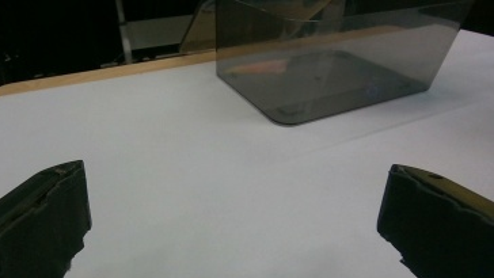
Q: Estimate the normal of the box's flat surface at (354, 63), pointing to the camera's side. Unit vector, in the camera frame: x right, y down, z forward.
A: x=0.48, y=0.52, z=-0.70
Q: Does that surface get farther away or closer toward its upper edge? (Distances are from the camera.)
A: Closer
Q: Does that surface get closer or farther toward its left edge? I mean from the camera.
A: Closer
